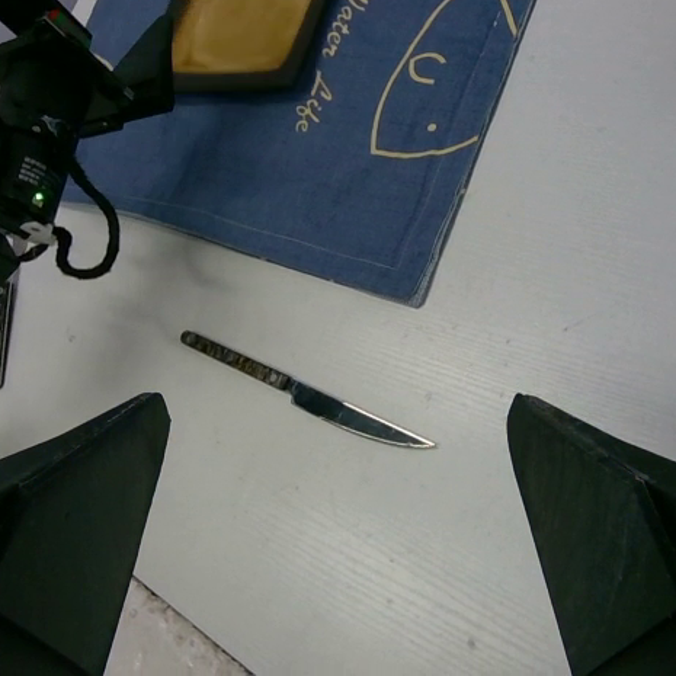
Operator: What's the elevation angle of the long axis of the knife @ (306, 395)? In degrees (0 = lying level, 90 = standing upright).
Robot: 0 deg
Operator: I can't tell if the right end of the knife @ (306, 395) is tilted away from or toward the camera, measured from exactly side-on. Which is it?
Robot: toward the camera
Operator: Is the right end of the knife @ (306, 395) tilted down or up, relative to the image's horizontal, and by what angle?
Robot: down by 26 deg
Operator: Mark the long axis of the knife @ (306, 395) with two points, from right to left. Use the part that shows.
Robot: (431, 456) and (182, 334)
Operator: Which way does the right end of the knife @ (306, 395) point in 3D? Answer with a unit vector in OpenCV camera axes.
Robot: (0.81, 0.34, -0.48)
